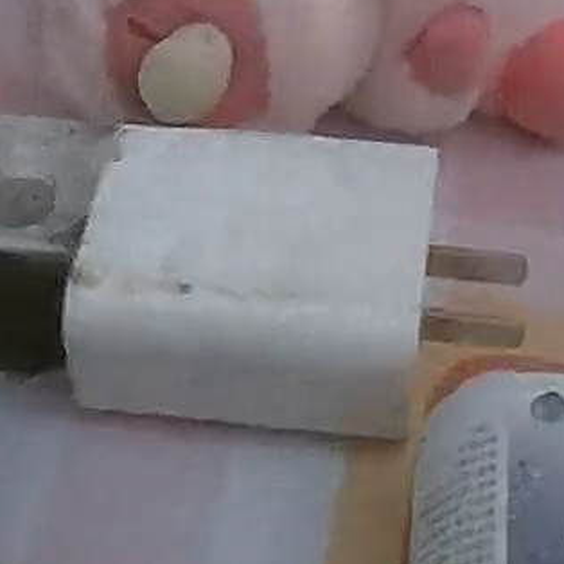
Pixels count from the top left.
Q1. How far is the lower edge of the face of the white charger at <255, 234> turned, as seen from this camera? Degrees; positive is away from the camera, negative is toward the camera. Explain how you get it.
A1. Normal (right, down, forward): [-0.03, -0.61, -0.79]
Result: -39

